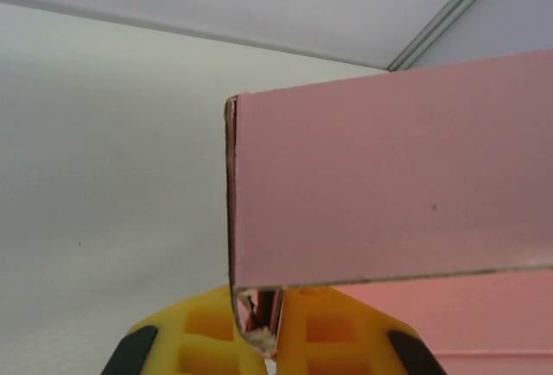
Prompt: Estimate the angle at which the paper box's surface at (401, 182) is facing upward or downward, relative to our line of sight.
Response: Up by 26°

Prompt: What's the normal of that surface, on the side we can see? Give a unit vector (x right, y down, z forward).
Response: (-0.07, -0.42, -0.91)

